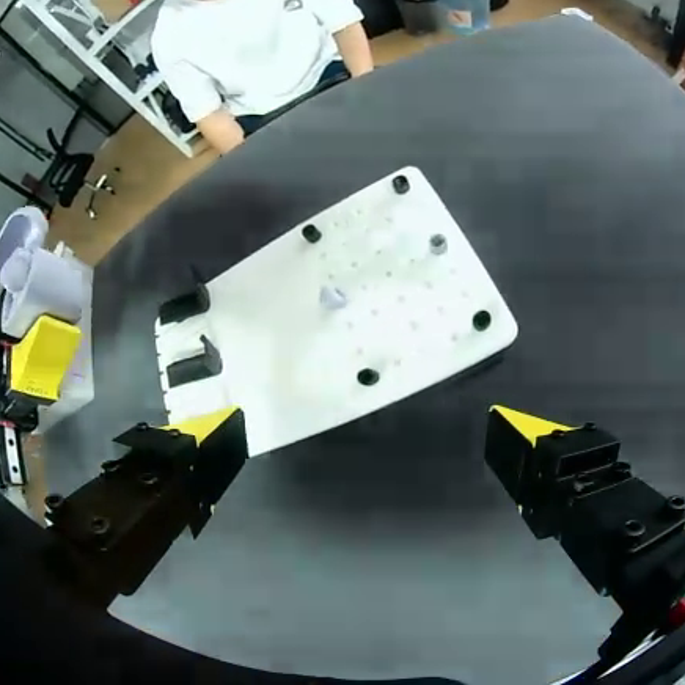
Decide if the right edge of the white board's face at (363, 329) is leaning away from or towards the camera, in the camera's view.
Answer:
towards
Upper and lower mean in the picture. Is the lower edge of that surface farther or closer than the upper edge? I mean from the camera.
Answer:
closer
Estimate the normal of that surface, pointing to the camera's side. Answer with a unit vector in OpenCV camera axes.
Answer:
[-0.37, -0.18, -0.91]
